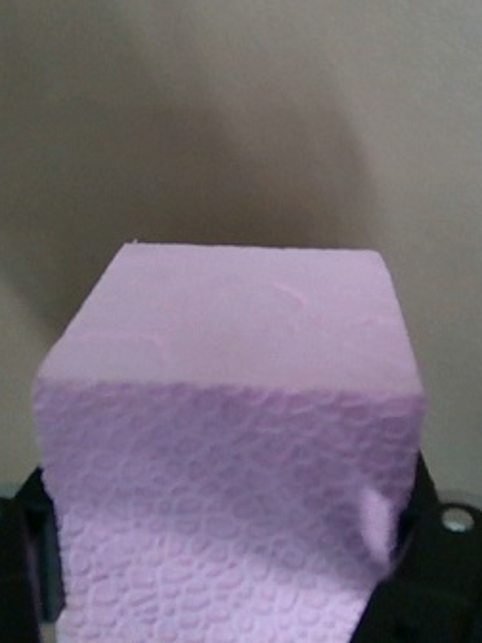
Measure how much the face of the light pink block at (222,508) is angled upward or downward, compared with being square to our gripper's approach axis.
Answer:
down by 11°
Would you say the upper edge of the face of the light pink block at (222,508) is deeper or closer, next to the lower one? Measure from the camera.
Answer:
closer
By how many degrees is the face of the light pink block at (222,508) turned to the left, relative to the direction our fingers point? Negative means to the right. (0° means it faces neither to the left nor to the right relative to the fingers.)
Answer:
3
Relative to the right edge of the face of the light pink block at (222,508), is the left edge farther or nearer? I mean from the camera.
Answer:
farther
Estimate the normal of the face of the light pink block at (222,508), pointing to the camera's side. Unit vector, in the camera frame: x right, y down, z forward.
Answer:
(-0.11, 0.44, -0.89)
